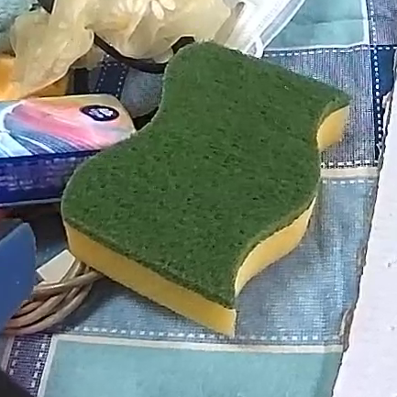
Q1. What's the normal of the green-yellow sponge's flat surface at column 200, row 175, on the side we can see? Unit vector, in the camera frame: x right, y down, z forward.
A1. [0.00, -0.59, -0.81]

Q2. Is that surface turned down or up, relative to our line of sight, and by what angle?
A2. 38 degrees up

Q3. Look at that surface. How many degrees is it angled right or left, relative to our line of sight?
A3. 0 degrees

